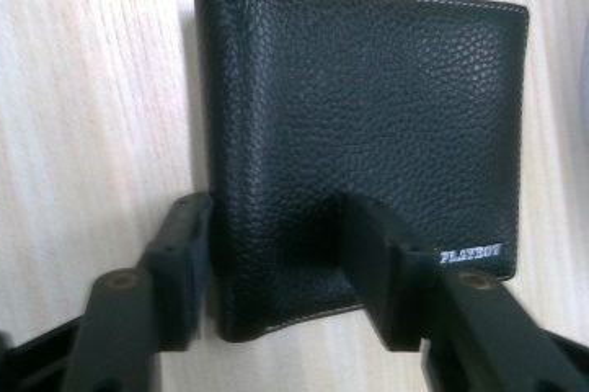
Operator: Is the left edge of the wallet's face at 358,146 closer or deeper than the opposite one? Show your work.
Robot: Normal (right, down, forward): x=0.39, y=0.06, z=-0.92
Result: Closer.
